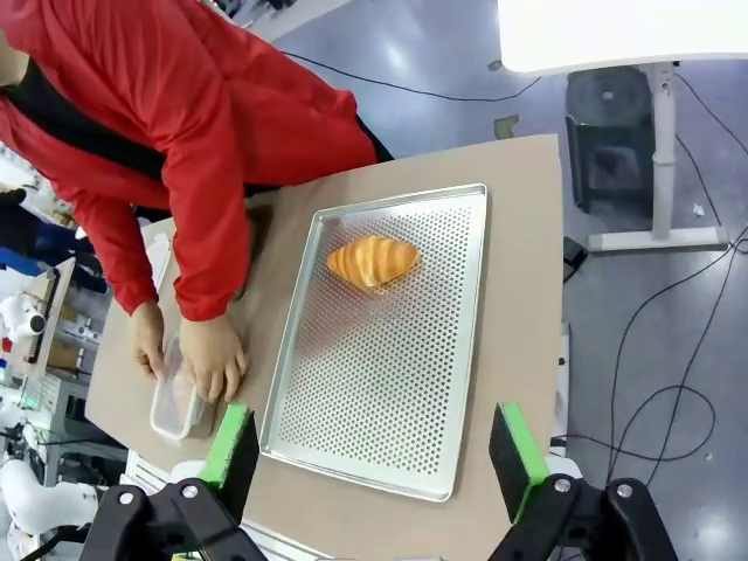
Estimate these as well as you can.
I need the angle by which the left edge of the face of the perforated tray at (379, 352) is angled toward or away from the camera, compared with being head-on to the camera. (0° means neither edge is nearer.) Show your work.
Normal (right, down, forward): x=-0.52, y=-0.38, z=-0.76
Result: Away from the camera by 32 degrees
